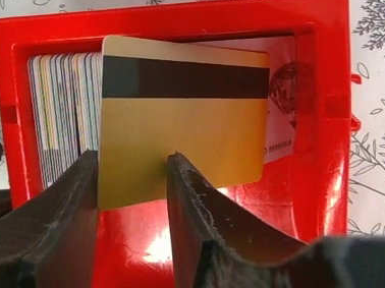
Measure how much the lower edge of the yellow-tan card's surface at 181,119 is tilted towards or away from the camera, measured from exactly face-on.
Away by 15 degrees
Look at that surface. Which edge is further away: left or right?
Right
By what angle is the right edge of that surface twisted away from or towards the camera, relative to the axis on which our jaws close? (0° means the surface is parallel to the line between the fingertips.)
Away by 32 degrees
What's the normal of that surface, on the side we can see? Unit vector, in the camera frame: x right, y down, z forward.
x=0.63, y=0.24, z=-0.74
